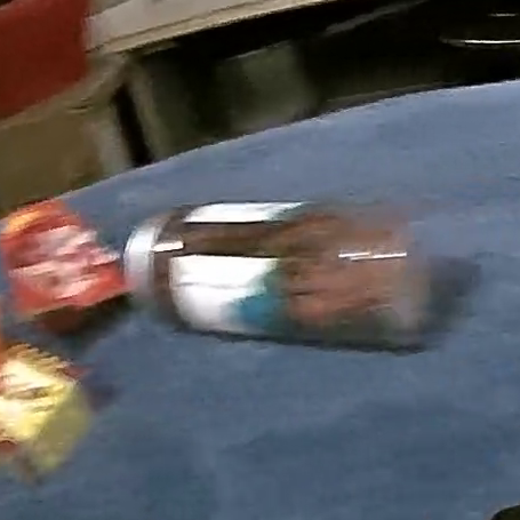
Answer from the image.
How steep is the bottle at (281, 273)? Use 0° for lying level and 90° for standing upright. 3 deg
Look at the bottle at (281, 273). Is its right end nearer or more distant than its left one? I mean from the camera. Nearer
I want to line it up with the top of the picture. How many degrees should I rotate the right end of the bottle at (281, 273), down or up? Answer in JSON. {"turn": "up", "degrees": 2}
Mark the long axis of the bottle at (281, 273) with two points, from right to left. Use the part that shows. (443, 279) and (123, 267)
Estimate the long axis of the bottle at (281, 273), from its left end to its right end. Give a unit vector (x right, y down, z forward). [0.84, 0.03, -0.55]
